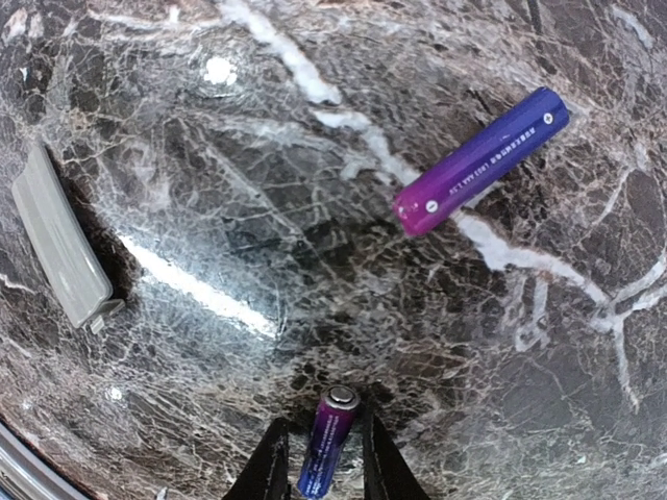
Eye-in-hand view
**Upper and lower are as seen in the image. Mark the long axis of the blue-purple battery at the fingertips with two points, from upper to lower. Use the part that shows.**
x=345, y=386 and x=308, y=498

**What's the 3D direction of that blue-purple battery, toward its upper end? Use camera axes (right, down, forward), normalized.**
x=0.22, y=-0.95, z=-0.21

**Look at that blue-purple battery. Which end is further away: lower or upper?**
The lower end.

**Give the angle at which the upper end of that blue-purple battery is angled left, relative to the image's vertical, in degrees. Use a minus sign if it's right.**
-18

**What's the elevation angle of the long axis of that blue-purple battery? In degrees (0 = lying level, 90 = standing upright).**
4°.

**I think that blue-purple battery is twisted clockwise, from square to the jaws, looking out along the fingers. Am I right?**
Yes.

